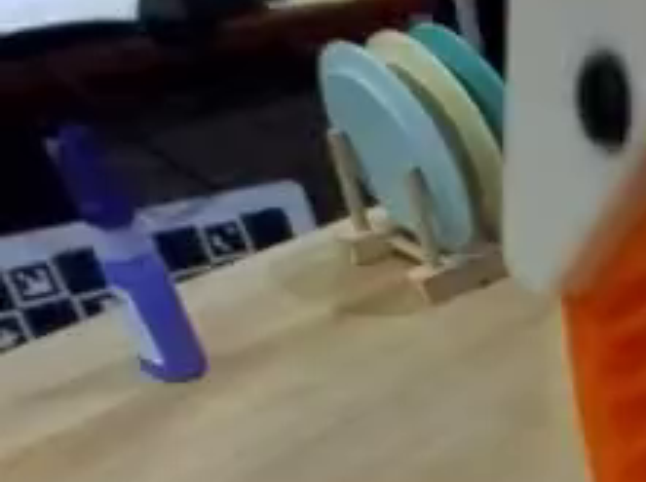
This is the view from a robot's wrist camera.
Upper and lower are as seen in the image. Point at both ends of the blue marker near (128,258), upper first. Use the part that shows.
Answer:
(64,127) and (187,379)
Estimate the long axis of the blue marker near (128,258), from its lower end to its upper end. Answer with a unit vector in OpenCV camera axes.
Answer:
[-0.27, -0.91, -0.31]
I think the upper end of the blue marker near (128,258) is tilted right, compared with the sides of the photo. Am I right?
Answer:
no
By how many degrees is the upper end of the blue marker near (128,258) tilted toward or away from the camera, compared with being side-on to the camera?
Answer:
17° toward the camera
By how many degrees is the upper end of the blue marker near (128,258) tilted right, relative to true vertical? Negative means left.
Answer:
-2
